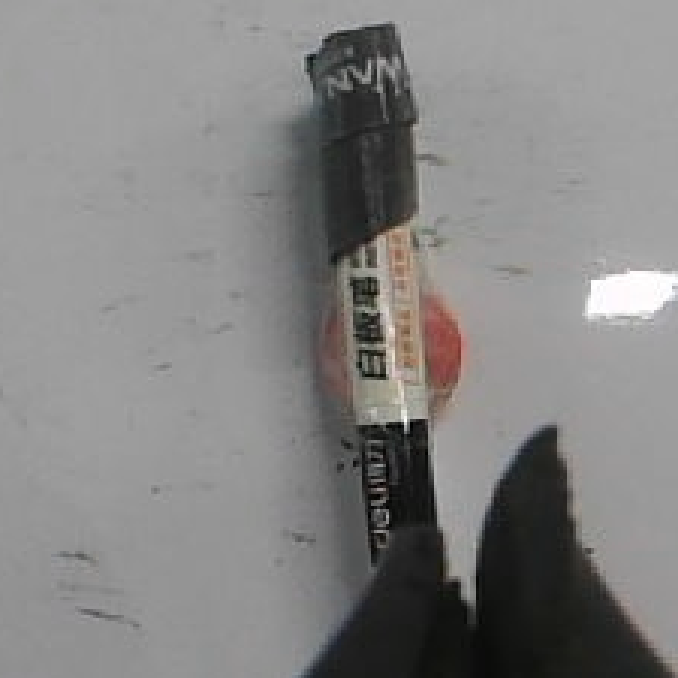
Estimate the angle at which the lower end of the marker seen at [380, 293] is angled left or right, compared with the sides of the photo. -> 5° right
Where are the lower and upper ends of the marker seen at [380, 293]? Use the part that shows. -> [401, 559] and [357, 27]
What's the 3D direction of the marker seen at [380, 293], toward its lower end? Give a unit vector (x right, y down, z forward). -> (0.08, 1.00, 0.02)
